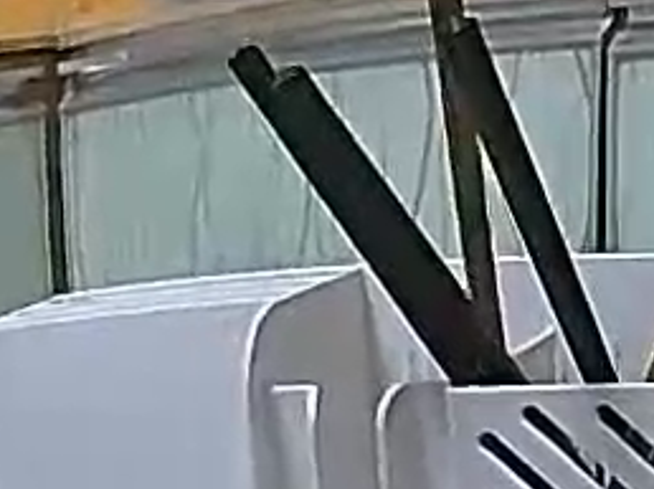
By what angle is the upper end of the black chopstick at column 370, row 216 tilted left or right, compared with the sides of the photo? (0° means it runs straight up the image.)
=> 35° left
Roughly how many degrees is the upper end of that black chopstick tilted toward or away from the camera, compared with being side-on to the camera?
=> 3° away
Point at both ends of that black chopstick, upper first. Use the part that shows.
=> column 248, row 41 and column 494, row 393
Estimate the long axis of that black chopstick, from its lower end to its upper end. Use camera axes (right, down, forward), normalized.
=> x=-0.58, y=-0.81, z=0.05
